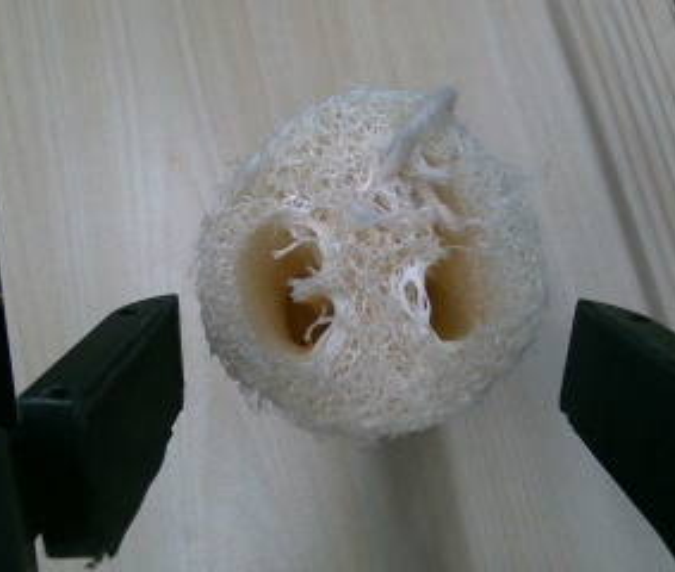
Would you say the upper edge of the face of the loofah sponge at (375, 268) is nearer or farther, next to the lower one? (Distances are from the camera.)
farther
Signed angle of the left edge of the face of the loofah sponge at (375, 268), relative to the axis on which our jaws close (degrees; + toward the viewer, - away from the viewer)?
-6
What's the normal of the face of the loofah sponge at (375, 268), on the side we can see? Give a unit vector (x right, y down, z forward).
(-0.07, -0.15, -0.99)
